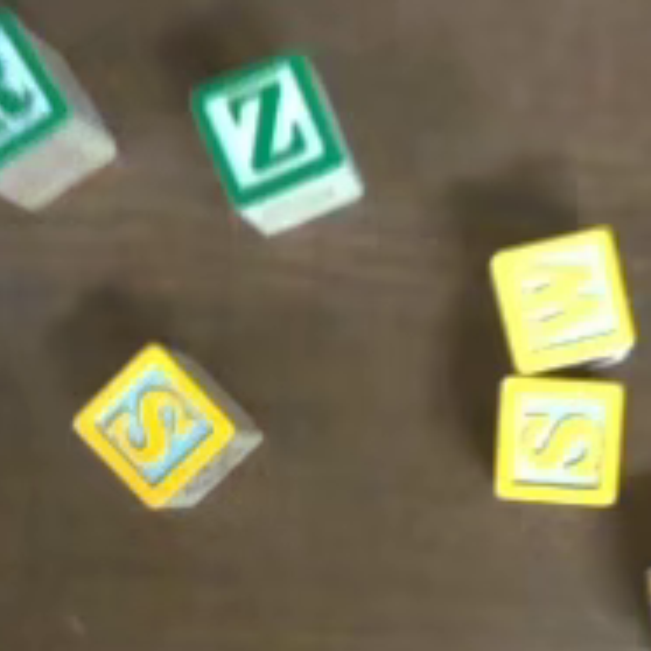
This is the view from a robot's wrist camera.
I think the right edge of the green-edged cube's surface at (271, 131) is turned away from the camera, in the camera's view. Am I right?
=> no
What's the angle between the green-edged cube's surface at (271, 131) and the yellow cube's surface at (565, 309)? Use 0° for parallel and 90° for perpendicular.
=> 0°
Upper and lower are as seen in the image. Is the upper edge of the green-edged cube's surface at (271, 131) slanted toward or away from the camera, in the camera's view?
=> away from the camera
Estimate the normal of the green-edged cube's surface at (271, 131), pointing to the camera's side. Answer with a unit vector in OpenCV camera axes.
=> x=-0.19, y=-0.08, z=-0.98
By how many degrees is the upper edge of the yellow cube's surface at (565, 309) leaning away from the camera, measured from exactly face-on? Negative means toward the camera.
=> 5
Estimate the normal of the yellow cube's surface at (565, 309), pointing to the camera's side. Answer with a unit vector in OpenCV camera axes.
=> x=-0.19, y=-0.08, z=-0.98
